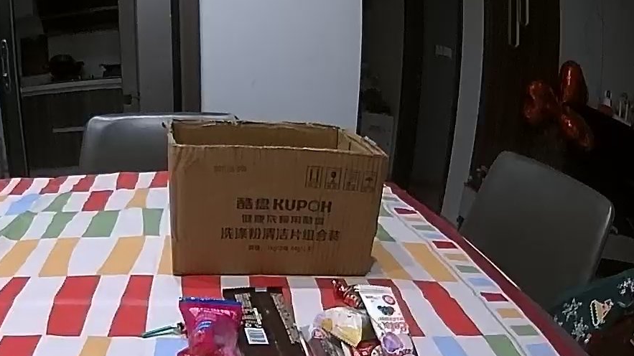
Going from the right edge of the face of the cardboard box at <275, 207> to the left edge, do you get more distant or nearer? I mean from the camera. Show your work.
Normal (right, down, forward): x=0.27, y=0.33, z=-0.90
Result: nearer
